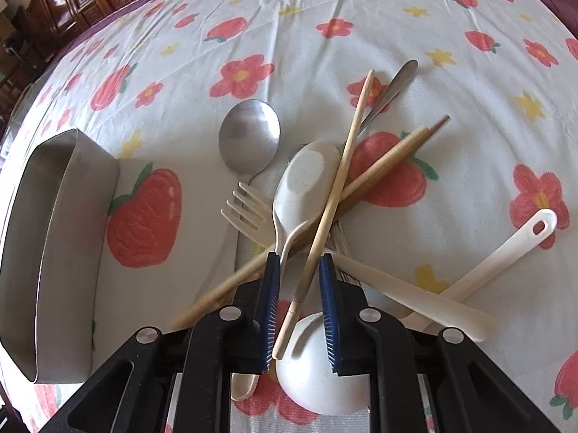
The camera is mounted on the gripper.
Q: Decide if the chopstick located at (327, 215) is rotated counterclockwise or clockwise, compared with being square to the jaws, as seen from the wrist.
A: CW
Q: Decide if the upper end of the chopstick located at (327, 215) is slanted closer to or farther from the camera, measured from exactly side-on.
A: Farther
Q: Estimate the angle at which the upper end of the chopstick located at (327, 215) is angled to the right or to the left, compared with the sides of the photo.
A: 18° right
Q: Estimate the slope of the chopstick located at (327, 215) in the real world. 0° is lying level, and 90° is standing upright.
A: 6°
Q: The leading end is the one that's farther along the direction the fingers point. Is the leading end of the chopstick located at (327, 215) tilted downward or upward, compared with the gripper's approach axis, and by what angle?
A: 50° up
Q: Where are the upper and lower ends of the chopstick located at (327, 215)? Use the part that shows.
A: (371, 68) and (276, 360)
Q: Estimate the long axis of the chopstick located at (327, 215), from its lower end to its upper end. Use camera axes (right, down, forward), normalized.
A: [0.34, -0.88, 0.33]
